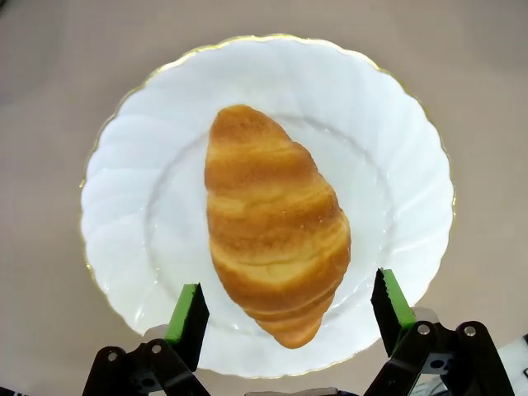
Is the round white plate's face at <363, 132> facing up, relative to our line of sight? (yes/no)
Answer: No.
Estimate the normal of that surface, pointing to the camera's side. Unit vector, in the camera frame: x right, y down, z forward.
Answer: [0.06, 0.38, -0.92]
